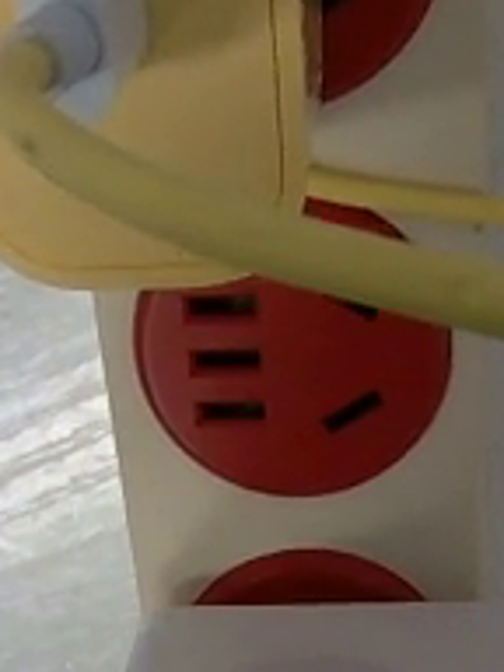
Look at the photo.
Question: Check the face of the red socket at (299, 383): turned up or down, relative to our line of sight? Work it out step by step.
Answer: Normal (right, down, forward): x=-0.08, y=0.37, z=-0.93
Result: Down.

